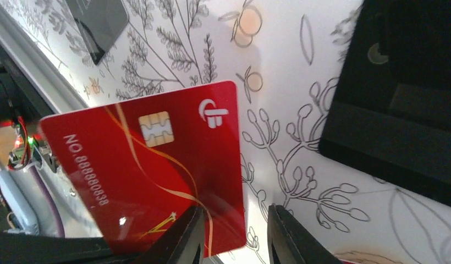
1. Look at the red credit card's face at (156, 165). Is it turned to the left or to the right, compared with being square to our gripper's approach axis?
Right
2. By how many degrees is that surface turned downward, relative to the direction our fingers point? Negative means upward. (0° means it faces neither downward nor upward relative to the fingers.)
4
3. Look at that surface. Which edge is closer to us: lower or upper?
Upper
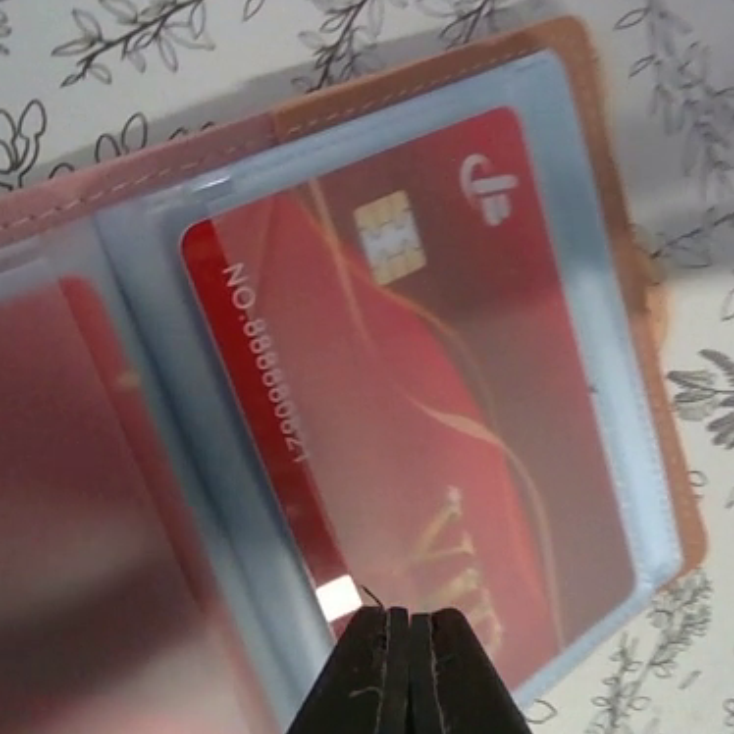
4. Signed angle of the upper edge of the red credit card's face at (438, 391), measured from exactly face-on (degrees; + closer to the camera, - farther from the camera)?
10
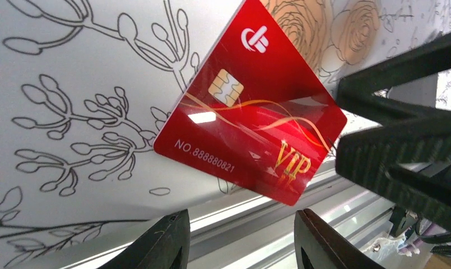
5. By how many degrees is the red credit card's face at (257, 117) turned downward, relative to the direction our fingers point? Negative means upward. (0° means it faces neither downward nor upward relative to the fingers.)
3
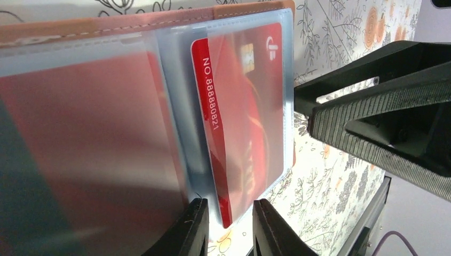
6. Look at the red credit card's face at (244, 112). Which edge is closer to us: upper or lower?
Upper
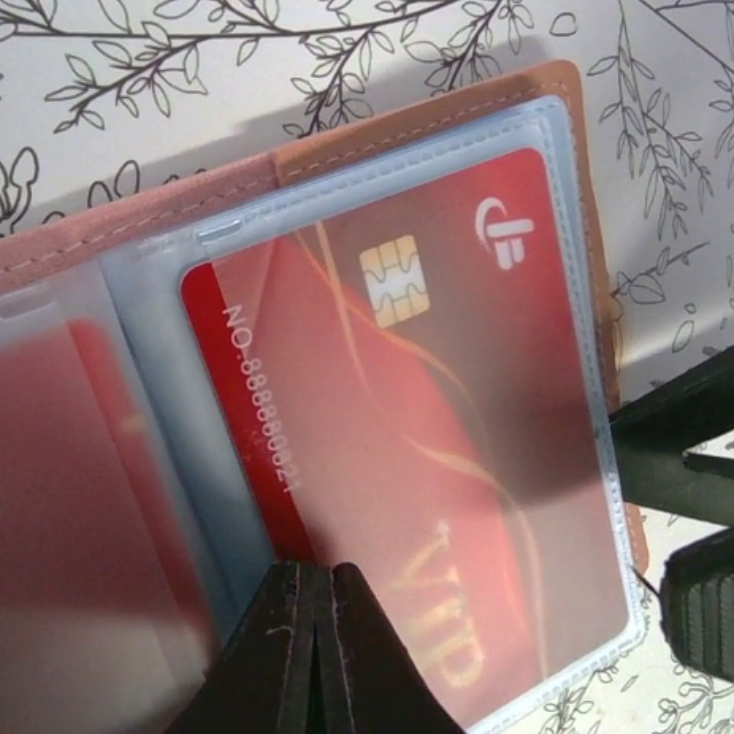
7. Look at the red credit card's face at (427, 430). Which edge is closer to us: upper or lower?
Upper
